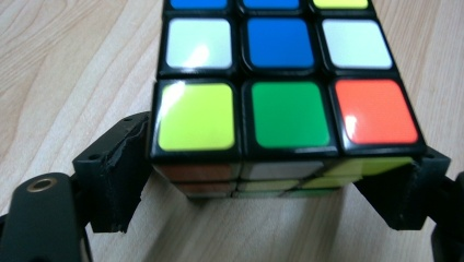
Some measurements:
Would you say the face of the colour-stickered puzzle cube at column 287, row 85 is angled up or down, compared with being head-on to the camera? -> Up
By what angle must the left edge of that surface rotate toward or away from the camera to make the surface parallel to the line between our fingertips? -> Turn it 2° away from the camera
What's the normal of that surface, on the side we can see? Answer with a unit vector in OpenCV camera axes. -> x=0.04, y=-0.37, z=-0.93
